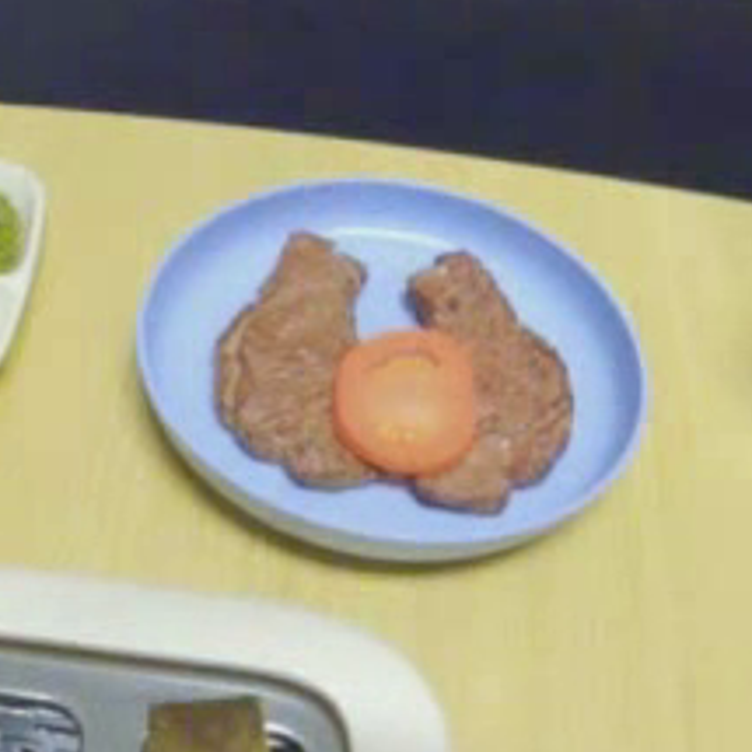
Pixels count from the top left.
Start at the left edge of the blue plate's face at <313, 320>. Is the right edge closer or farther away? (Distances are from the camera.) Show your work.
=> Normal (right, down, forward): [0.17, -0.63, -0.76]
Result: farther away
